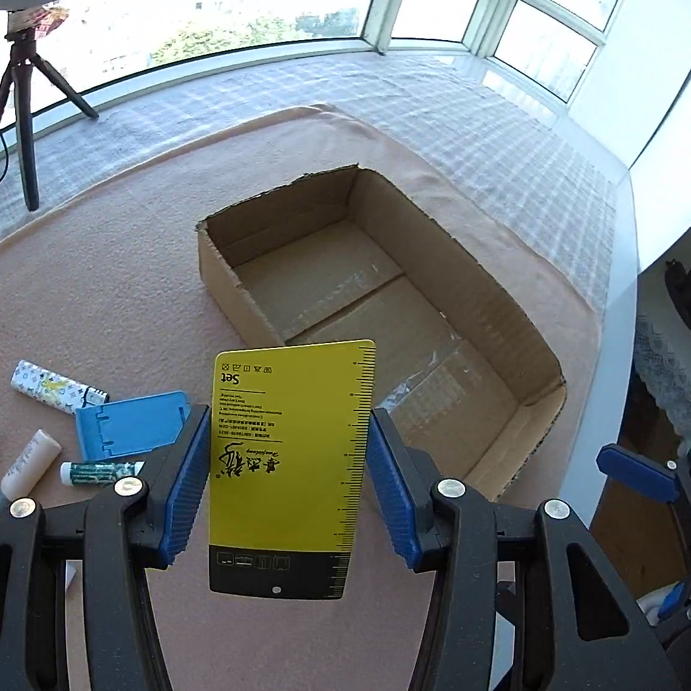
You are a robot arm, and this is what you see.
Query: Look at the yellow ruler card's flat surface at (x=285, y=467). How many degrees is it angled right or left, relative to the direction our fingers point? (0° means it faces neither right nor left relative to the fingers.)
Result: left by 5°
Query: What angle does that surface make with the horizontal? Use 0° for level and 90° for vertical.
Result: 25°
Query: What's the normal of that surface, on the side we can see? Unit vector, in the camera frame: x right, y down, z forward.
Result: [0.08, -0.11, -0.99]
